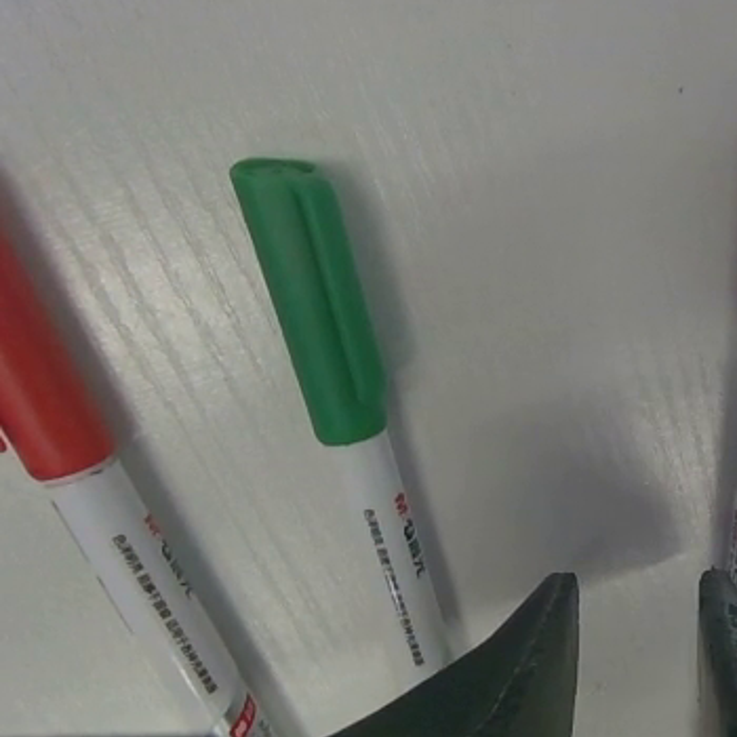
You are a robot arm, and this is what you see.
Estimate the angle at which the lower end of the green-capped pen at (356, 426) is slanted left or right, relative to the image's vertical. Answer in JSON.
{"direction": "right", "degrees": 17}
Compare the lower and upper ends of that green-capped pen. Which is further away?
The lower end
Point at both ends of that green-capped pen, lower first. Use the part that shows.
(434, 676) and (275, 156)
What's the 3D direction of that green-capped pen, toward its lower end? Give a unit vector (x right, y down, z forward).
(0.24, 0.93, 0.29)
